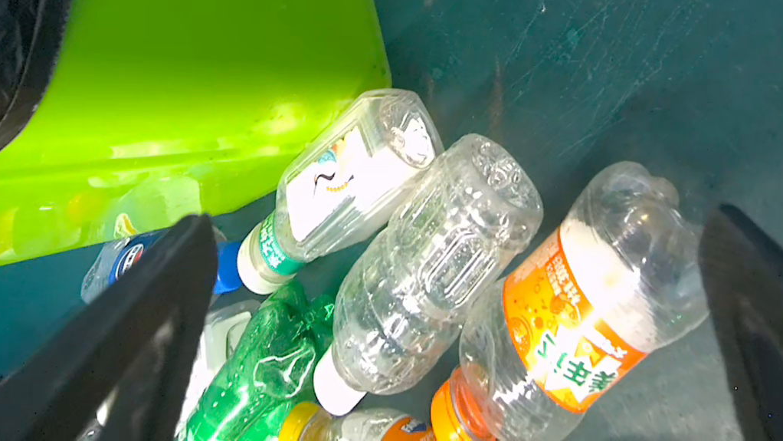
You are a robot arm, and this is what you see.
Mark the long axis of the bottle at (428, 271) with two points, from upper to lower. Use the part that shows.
(510, 155) and (328, 413)
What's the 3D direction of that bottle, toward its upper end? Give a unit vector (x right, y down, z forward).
[0.54, -0.67, -0.51]
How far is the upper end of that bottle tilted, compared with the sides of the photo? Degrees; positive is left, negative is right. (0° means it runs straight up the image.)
-35
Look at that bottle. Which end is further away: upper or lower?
lower
